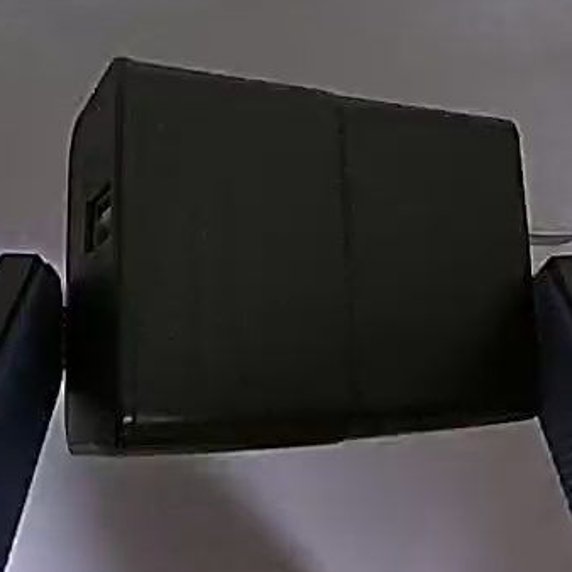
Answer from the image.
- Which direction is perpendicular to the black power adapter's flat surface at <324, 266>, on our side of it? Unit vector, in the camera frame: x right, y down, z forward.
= (0.36, -0.17, -0.92)
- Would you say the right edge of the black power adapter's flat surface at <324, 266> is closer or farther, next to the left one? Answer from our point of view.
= Farther.
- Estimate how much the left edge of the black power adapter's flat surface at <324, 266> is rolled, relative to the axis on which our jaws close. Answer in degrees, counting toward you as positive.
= 20
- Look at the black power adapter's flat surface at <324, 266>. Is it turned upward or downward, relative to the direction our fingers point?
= Up.
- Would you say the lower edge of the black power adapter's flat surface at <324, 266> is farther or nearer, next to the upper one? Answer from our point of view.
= Nearer.
